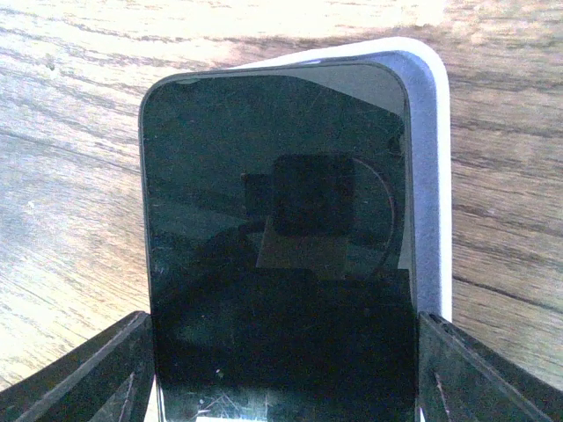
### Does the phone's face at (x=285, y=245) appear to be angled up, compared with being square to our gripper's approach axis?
Yes

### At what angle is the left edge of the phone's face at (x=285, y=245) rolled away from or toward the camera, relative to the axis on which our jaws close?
5 degrees away

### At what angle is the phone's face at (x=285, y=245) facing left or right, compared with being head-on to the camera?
5 degrees left

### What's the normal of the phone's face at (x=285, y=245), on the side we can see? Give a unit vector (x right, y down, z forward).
(-0.10, 0.06, -0.99)

